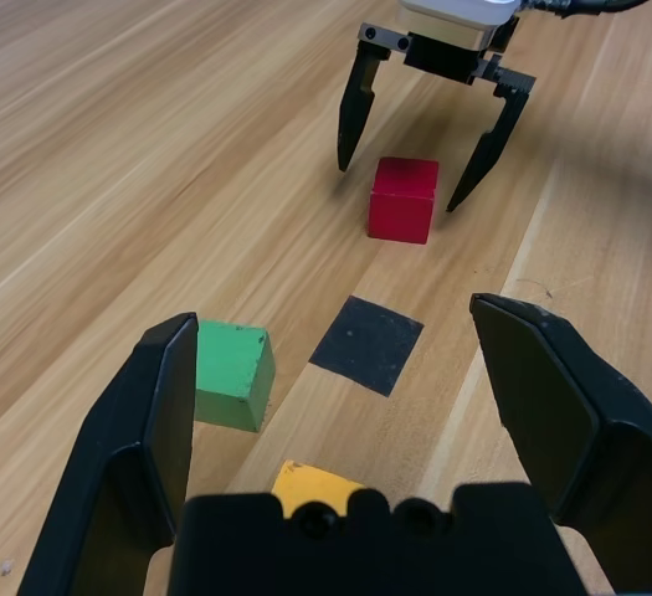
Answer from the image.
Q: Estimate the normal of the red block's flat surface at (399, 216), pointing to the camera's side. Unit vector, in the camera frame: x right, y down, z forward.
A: [-0.24, 0.71, -0.66]
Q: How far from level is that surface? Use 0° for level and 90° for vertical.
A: 85°
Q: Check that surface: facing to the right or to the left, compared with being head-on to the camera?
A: to the left
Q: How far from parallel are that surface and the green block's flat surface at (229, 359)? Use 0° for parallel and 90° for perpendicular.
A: 84°
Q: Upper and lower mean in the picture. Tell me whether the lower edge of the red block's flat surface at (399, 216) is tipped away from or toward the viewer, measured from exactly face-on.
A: away from the viewer
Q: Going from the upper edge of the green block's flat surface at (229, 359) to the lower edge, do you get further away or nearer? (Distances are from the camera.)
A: nearer
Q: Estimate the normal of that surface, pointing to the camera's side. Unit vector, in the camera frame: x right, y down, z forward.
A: [0.00, -0.59, -0.81]
